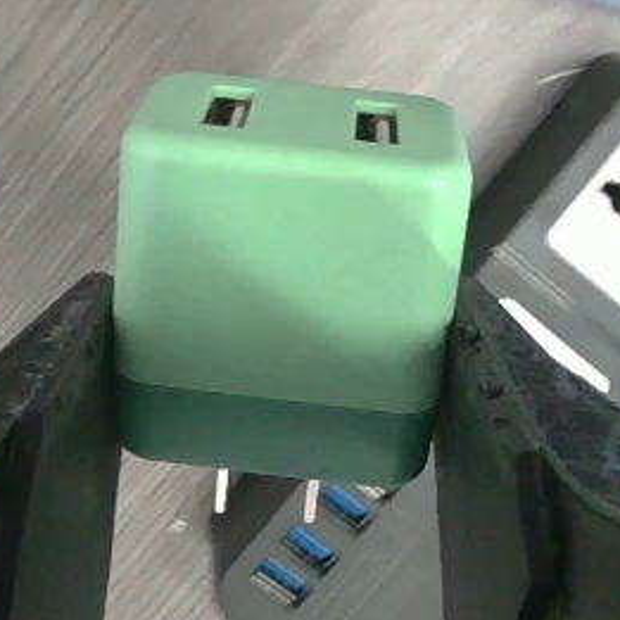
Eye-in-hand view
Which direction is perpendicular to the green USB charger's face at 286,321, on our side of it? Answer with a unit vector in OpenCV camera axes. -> x=-0.06, y=0.48, z=-0.87
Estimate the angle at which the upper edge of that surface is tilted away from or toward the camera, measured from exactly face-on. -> 30 deg toward
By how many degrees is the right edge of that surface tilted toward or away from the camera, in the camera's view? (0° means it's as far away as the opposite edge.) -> 5 deg toward
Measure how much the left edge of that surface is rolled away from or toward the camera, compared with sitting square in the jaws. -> 5 deg away
